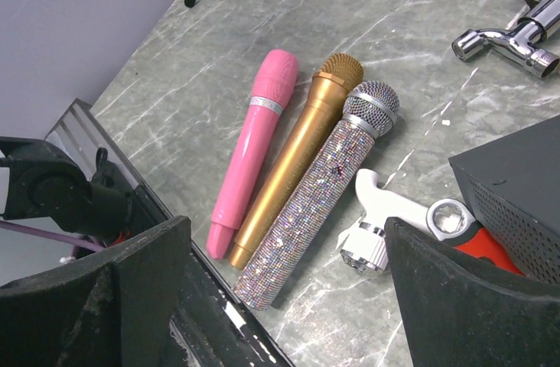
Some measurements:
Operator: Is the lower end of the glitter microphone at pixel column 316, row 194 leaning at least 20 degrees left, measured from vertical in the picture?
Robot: yep
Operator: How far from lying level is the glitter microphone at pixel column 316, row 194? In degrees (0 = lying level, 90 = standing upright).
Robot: 2 degrees
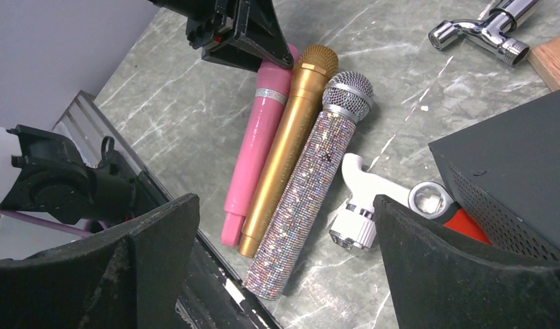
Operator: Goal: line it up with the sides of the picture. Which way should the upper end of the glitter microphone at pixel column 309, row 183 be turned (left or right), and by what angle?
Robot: turn it left by 24 degrees
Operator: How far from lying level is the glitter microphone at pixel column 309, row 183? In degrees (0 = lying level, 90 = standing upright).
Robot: 3 degrees
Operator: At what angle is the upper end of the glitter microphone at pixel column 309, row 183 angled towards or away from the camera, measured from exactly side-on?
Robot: 0 degrees
